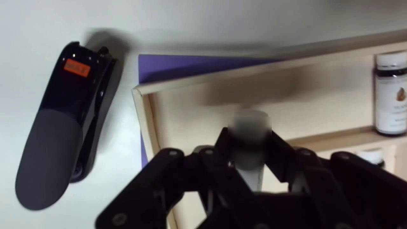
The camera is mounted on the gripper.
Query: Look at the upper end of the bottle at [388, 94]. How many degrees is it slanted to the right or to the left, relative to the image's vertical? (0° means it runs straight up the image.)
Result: 2 degrees to the left
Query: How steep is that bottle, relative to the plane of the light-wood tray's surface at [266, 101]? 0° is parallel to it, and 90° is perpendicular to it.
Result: 6 degrees
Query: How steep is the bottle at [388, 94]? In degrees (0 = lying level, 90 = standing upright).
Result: 5 degrees
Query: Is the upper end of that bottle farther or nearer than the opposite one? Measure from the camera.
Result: nearer
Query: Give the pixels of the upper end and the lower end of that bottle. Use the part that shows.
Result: [386, 53] and [389, 136]
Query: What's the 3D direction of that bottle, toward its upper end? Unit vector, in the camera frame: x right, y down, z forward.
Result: (-0.20, -0.96, -0.19)
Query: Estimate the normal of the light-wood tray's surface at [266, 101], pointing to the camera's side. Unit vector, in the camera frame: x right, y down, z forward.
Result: (0.10, 0.28, -0.96)
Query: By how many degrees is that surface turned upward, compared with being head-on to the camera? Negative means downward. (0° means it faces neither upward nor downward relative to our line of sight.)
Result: -14
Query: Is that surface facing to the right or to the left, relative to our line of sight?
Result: to the right
